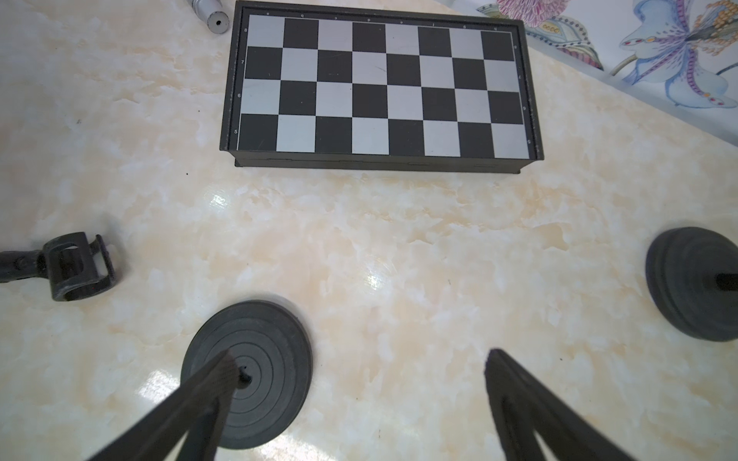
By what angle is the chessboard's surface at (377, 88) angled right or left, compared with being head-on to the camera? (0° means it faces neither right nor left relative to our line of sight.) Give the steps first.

Normal (right, down, forward): [0.12, -0.14, -0.98]
Result: Right by 10 deg.

